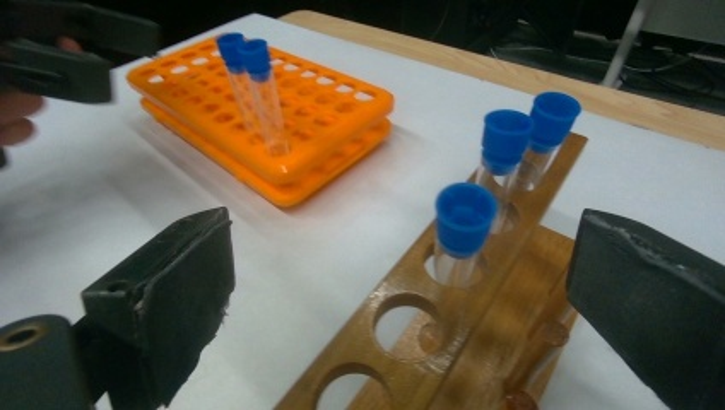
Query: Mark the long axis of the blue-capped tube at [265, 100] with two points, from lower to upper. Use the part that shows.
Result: [278, 155] and [252, 39]
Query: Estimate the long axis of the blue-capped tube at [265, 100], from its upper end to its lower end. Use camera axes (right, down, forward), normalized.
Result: (0.00, 0.64, 0.76)
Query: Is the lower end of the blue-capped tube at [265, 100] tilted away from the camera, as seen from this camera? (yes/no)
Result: Yes
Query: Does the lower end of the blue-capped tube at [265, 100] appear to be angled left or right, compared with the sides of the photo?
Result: Right
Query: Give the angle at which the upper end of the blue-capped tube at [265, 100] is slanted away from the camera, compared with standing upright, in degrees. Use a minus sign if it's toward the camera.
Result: -5
